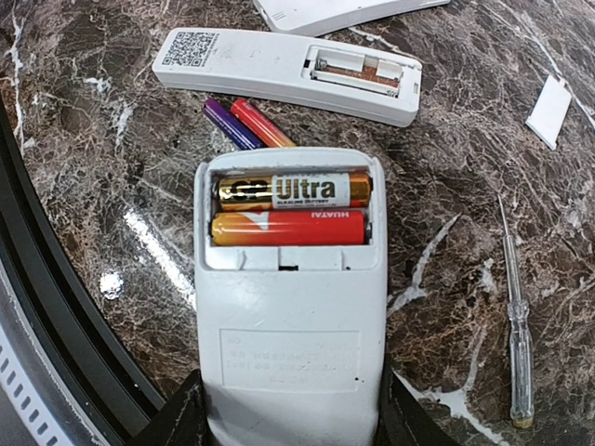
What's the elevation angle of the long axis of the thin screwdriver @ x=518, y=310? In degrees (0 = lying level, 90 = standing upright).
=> 3°
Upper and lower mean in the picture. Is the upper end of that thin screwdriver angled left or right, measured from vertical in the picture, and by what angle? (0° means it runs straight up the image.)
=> 5° left
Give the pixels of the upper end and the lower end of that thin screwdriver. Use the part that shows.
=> x=498, y=194 and x=520, y=428
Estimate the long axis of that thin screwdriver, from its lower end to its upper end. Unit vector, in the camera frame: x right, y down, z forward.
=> (-0.11, -0.97, 0.22)
